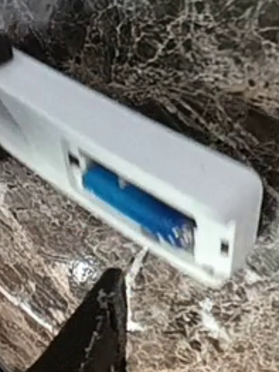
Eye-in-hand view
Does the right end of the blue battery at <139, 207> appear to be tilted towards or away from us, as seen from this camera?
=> towards us
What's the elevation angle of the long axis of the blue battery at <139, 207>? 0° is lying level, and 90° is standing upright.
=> 0 degrees
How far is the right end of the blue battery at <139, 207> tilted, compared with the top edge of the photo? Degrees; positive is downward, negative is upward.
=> 32
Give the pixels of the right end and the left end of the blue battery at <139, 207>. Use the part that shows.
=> <196, 241> and <84, 172>
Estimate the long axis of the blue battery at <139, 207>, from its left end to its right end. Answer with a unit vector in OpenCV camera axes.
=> x=0.76, y=0.46, z=-0.46
